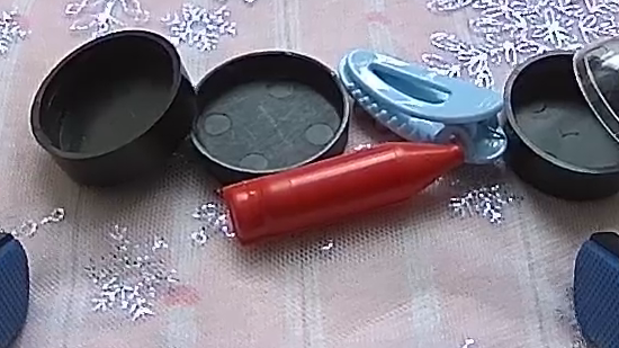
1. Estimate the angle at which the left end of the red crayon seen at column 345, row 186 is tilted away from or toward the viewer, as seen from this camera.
12 degrees toward
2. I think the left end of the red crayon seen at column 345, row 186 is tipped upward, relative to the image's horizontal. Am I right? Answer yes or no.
No
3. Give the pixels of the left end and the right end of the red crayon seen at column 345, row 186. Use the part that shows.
column 226, row 220 and column 464, row 150
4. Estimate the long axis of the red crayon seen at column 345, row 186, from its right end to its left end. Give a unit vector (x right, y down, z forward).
[-0.95, 0.27, -0.16]
